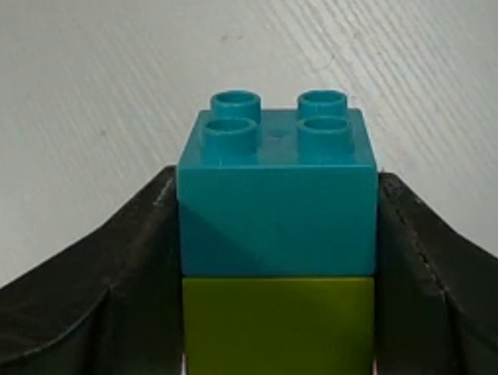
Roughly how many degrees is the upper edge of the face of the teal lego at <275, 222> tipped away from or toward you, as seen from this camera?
21° toward
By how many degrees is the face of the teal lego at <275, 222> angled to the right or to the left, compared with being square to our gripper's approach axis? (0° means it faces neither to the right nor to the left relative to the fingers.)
2° left
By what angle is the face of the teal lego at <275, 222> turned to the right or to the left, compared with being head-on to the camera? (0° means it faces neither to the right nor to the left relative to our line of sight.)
3° left
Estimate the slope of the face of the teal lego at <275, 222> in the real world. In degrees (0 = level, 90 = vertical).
27°
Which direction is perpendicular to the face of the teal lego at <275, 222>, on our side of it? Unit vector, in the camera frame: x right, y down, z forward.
[-0.08, 0.31, -0.95]
